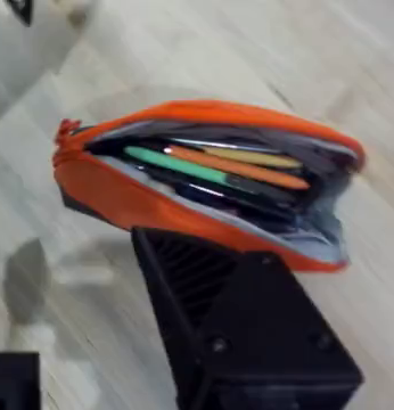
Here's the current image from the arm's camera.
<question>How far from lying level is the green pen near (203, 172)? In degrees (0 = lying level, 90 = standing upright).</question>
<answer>5°</answer>
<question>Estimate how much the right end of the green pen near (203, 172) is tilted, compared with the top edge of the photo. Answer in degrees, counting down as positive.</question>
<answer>16</answer>
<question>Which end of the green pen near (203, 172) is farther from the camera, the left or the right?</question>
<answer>the right end</answer>
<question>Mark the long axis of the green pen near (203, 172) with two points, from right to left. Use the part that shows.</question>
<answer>(293, 199) and (124, 149)</answer>
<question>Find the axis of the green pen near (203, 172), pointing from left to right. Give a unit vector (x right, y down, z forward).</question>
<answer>[0.92, 0.30, 0.24]</answer>
